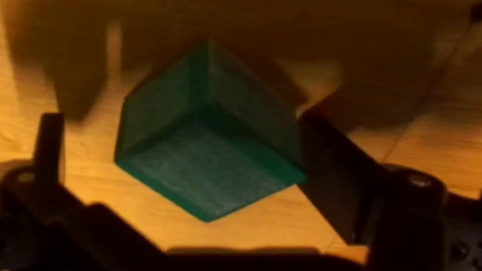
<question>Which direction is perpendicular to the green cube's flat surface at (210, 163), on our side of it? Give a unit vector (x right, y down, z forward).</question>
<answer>[0.05, 0.71, -0.70]</answer>
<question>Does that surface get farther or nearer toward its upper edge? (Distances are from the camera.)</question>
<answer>Nearer</answer>
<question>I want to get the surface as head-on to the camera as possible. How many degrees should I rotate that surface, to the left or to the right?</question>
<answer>0°</answer>
